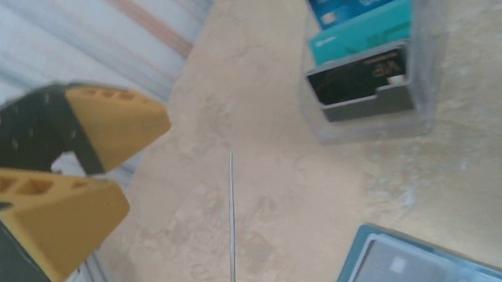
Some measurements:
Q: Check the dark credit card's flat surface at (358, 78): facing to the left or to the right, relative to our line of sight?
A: To the left.
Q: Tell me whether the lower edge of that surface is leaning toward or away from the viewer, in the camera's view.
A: Away from the viewer.
